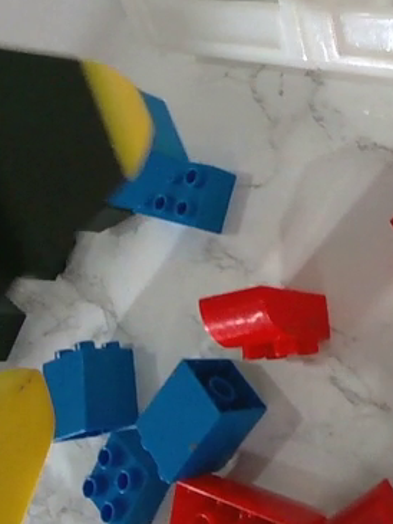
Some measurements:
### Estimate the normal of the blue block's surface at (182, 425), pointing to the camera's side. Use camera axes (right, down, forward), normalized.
(-0.66, -0.12, -0.74)

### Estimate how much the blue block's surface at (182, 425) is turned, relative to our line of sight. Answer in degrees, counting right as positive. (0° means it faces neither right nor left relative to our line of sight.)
-42

